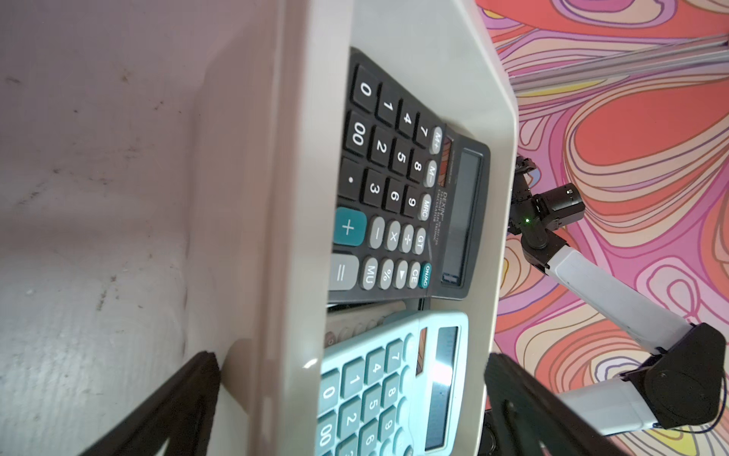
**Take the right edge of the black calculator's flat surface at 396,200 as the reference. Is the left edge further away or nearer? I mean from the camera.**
nearer

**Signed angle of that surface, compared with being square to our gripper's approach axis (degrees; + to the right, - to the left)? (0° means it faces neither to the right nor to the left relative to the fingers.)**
43

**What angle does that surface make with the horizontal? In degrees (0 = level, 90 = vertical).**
9°

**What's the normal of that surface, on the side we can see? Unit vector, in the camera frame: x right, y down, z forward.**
(0.65, 0.11, -0.75)

